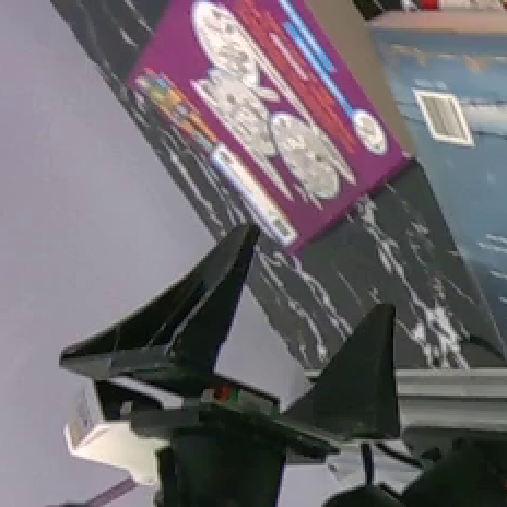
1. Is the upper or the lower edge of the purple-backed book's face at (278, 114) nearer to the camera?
upper
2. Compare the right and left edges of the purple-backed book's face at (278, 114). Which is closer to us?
right
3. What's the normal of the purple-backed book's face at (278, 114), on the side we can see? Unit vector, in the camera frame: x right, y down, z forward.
(-0.73, 0.56, -0.40)
